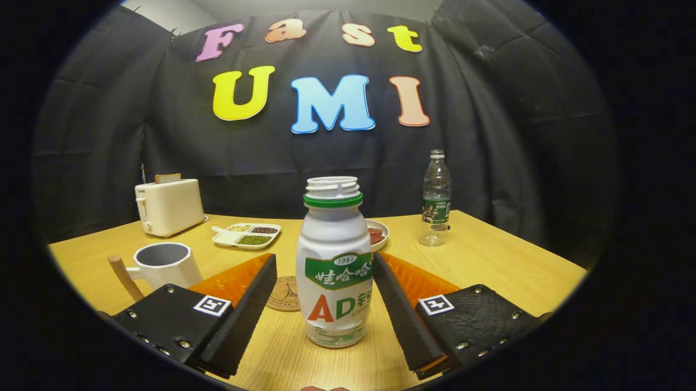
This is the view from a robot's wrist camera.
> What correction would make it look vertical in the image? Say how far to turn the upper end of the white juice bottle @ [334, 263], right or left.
0 deg
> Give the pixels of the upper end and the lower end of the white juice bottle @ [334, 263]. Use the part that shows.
[333, 176] and [334, 347]
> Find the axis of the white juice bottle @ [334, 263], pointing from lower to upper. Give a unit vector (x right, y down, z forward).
(-0.02, -1.00, -0.04)
